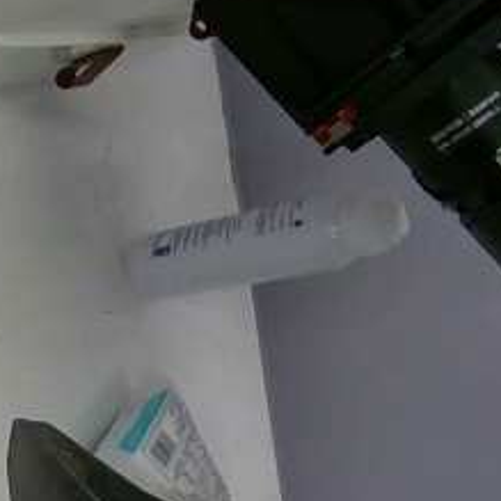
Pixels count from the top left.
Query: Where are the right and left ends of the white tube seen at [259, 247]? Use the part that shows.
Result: [408, 217] and [126, 273]
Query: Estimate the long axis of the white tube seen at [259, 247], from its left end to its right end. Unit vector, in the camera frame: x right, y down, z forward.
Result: (0.90, -0.18, -0.39)
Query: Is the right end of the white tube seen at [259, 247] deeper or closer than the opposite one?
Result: Closer.
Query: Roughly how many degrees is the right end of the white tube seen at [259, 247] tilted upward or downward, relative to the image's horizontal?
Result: Upward by 11 degrees.
